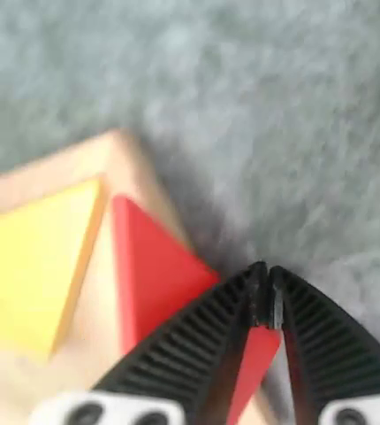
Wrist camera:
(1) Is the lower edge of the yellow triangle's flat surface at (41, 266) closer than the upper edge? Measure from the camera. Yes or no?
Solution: No
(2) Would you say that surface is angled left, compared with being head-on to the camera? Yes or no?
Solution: Yes
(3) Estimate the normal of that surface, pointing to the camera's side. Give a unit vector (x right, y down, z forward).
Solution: x=-0.31, y=0.33, z=-0.89
